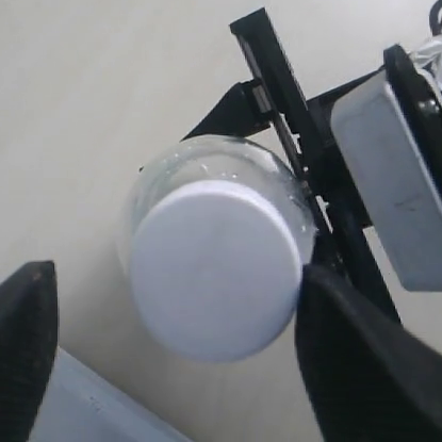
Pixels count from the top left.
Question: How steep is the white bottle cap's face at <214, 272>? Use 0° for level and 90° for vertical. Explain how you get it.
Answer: Normal (right, down, forward): (-0.07, 0.15, -0.99)
Up: (0.12, -0.18, -0.98)
Result: 22 degrees

